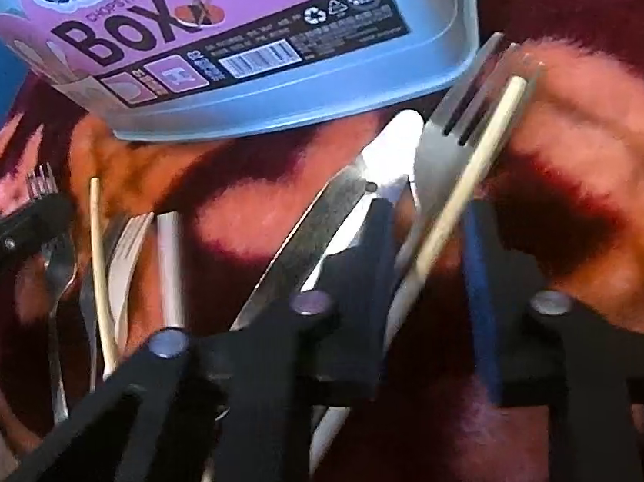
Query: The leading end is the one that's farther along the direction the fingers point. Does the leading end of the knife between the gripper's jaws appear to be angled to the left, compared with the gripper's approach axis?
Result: nope
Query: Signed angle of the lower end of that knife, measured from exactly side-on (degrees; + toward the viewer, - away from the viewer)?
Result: 0
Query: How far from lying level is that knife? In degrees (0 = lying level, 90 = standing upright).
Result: 5°
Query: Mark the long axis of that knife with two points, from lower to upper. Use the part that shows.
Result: [233, 330] and [423, 117]
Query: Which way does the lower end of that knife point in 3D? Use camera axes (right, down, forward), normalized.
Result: [-0.66, 0.75, 0.03]
